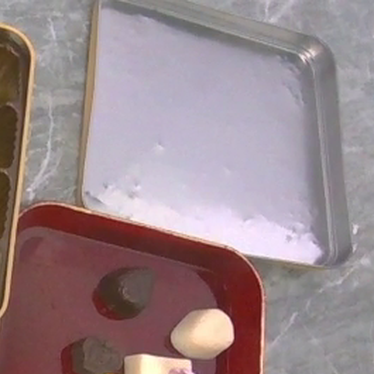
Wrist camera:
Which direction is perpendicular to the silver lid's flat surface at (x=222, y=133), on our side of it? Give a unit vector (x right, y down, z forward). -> x=0.56, y=-0.45, z=-0.70
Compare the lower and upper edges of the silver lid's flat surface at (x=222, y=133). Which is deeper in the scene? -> the upper edge
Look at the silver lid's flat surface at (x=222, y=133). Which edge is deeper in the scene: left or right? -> the right edge
